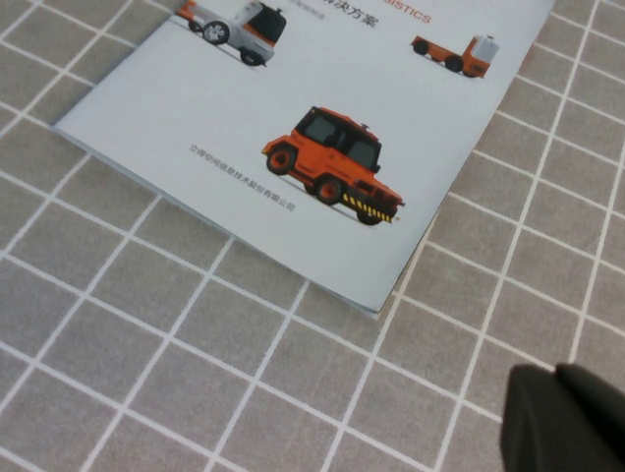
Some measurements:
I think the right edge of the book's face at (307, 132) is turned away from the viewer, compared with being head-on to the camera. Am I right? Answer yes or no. Yes.
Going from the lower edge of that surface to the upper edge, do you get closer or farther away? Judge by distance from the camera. Farther away.
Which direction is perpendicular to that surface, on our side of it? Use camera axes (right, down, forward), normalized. (0.14, -0.48, -0.86)
